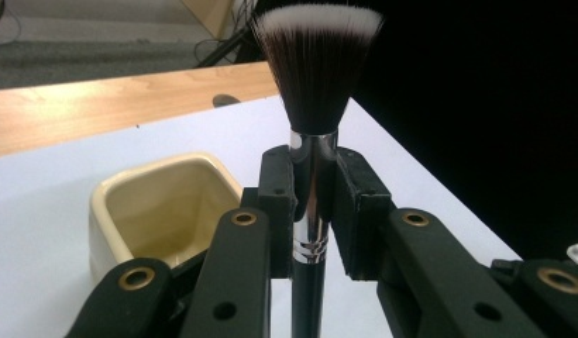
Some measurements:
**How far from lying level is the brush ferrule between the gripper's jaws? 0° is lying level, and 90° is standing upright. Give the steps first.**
Ends: lower column 309, row 263; upper column 315, row 130
Axis, upper to lower (right, down, forward): x=-0.02, y=0.95, z=0.30
Up: x=0.42, y=-0.61, z=-0.67
Result: 52 deg

